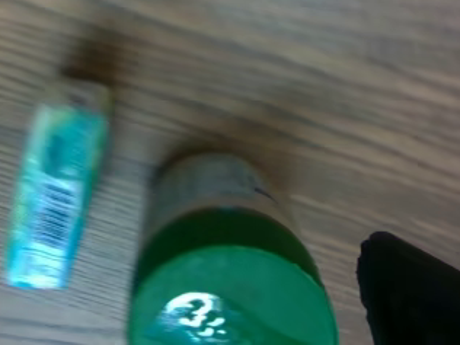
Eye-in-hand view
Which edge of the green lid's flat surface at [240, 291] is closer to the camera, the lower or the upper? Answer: upper
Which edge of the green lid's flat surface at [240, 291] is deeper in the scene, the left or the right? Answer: right
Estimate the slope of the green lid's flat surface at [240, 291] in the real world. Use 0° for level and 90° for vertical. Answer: 1 degree
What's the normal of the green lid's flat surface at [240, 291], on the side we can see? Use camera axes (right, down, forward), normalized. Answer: (0.11, 0.36, -0.92)
